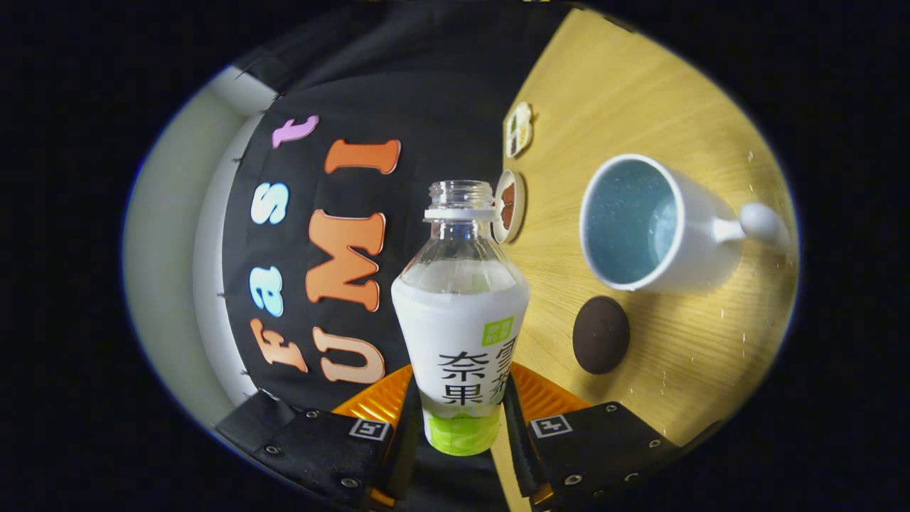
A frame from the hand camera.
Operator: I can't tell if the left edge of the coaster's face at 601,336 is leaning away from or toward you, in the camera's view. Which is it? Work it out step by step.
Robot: Normal (right, down, forward): (-0.98, -0.11, -0.14)
Result: Away
